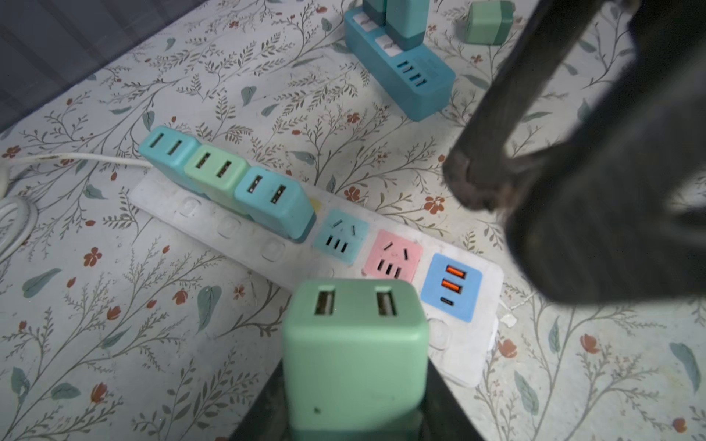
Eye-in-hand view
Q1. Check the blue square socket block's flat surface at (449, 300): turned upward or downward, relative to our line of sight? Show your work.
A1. Normal (right, down, forward): [-0.07, -0.41, -0.91]
Result: up

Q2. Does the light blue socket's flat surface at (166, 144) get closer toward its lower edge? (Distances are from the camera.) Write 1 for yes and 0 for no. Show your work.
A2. Normal (right, down, forward): [-0.10, -0.42, -0.90]
Result: 1

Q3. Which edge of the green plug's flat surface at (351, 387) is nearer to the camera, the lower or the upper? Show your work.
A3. Normal (right, down, forward): [-0.01, 0.28, -0.96]
Result: upper

